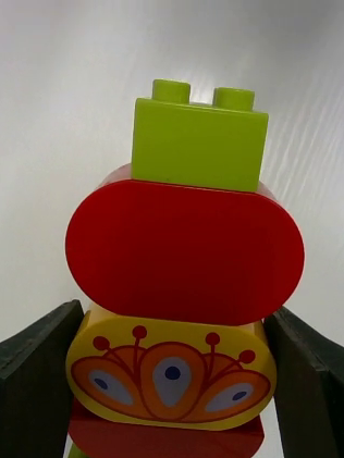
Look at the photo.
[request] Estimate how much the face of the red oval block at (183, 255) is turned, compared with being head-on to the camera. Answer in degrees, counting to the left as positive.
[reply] 2
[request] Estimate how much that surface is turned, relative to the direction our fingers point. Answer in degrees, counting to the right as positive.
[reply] -1
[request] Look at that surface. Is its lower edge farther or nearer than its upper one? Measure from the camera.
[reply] Farther
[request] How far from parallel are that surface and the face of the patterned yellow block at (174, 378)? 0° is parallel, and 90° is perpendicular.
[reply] 2°
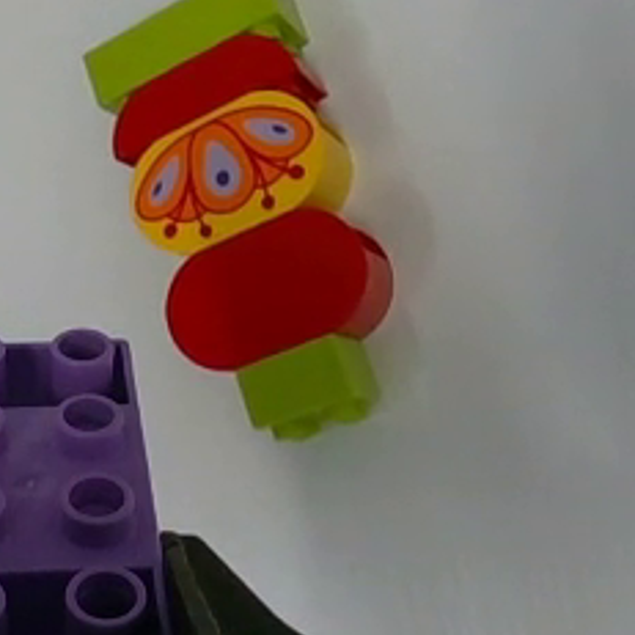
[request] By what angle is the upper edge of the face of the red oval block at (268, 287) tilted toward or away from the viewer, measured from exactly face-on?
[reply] Away by 8°
